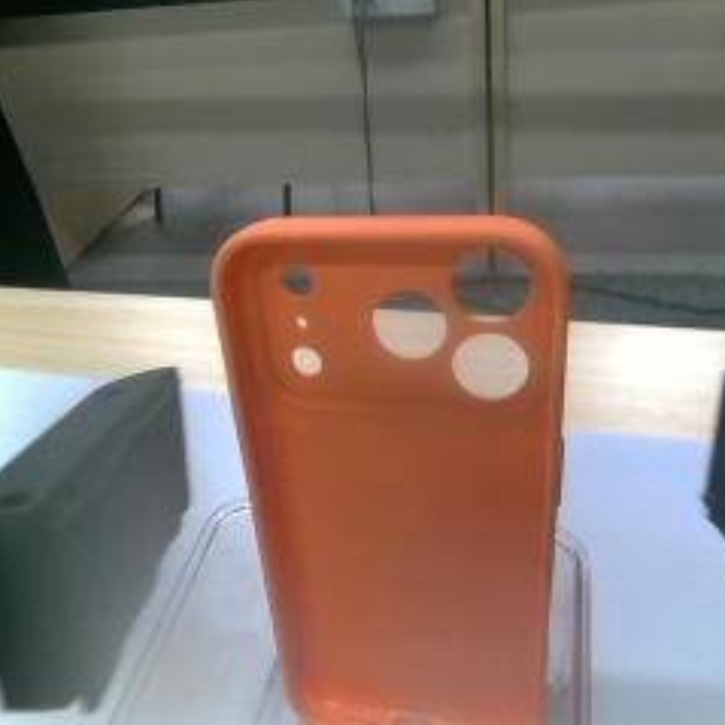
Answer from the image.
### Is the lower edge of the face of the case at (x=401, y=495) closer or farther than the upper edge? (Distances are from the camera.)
Farther.

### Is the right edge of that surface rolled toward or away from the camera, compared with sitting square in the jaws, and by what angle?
11° toward.

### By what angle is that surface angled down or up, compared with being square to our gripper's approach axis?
7° down.

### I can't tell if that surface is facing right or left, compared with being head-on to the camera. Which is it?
Left.

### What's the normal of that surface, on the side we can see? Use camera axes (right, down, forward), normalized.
(-0.23, 0.41, -0.88)

